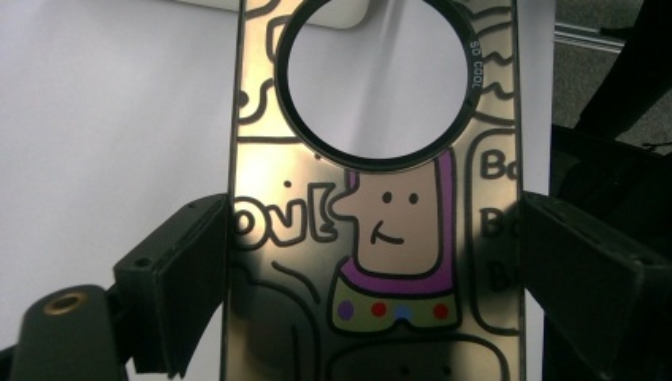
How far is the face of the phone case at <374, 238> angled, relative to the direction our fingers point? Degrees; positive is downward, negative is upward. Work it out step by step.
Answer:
Normal (right, down, forward): x=-0.02, y=-0.12, z=-0.99
Fingers: x=0.00, y=-0.32, z=0.95
Result: -26
